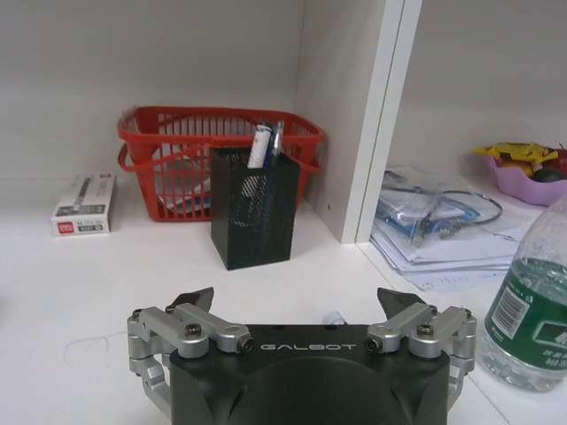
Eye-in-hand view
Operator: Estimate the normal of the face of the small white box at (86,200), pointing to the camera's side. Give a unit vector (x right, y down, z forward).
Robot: (0.09, -0.90, -0.43)
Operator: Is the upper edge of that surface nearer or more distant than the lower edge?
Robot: More distant
